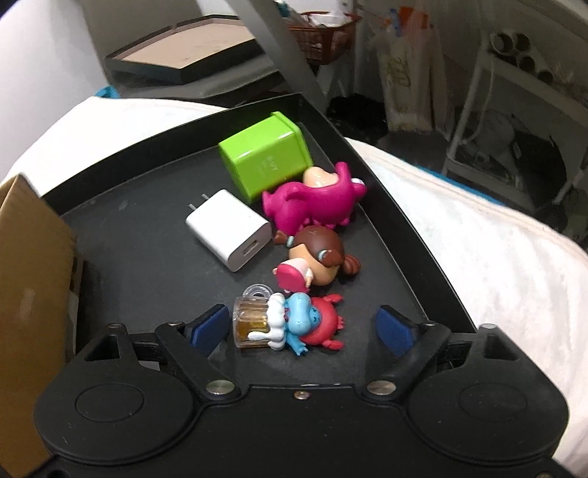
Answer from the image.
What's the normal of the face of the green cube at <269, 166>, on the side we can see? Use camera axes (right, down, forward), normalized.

[0.35, 0.42, -0.84]

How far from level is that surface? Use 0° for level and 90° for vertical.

65 degrees

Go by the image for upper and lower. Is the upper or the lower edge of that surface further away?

lower

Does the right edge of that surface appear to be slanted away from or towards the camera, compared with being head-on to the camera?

away

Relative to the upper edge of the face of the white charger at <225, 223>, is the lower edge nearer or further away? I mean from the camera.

nearer

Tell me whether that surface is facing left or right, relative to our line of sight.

left

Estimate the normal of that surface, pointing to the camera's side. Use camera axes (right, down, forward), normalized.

[-0.08, -0.53, -0.84]

